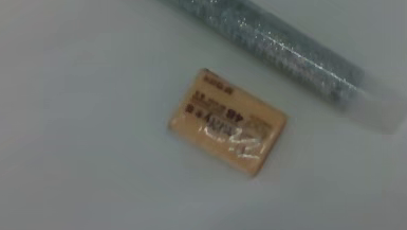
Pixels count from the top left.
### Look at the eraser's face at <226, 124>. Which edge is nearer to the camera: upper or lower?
lower

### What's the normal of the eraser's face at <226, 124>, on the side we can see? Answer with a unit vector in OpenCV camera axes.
(-0.11, -0.19, -0.98)

